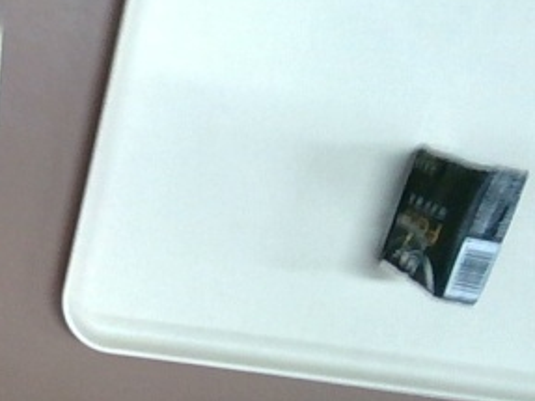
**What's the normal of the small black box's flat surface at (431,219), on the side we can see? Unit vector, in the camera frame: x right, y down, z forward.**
x=-0.86, y=-0.18, z=-0.48

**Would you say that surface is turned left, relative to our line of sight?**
Yes.

